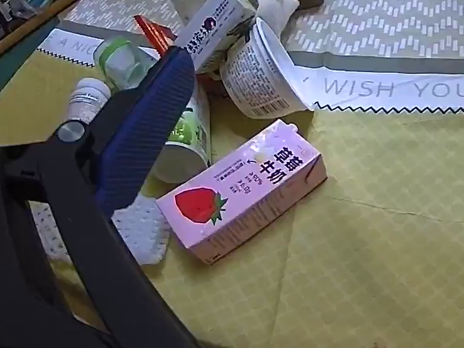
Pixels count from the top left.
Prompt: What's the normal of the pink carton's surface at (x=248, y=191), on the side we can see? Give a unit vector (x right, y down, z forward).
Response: (-0.29, -0.52, -0.81)

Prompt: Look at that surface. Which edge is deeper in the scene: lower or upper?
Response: upper

